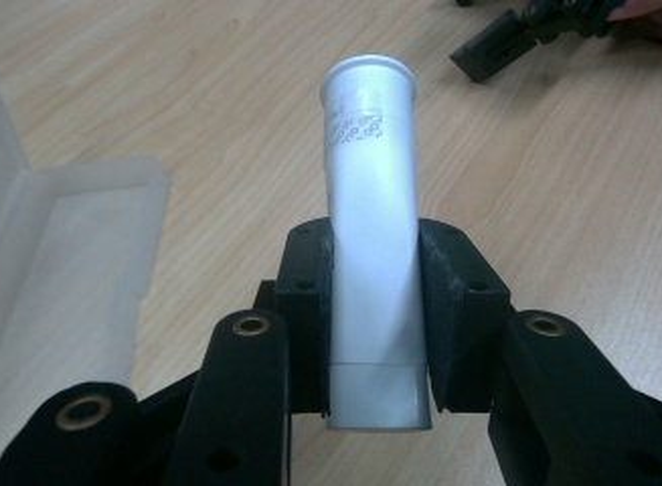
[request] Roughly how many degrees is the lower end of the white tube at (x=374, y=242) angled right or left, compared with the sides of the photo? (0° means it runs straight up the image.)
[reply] 2 degrees right
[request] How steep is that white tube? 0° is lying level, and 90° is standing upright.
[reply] 12 degrees
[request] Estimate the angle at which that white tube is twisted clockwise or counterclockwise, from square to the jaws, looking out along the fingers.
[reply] 0 degrees
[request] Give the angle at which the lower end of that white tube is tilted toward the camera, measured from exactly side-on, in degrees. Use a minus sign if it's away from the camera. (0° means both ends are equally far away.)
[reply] 25
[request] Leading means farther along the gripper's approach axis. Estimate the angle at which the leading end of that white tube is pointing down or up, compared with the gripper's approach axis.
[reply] 52 degrees up
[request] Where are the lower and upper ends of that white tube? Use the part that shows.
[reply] (x=381, y=428) and (x=366, y=56)
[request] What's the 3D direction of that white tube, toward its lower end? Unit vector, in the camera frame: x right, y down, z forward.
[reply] (0.00, 0.93, -0.36)
